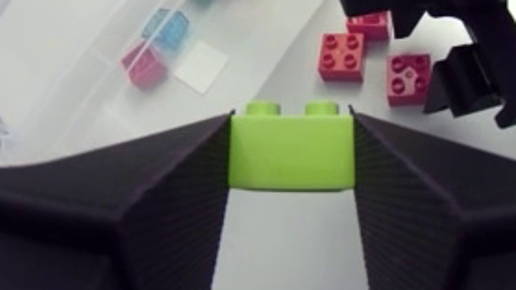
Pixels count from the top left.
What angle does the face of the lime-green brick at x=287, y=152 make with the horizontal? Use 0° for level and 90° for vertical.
27°

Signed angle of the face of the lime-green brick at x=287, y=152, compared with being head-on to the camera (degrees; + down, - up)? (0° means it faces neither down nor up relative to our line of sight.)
6

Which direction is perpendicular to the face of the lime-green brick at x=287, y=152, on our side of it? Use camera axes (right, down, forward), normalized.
(-0.09, 0.09, -0.99)

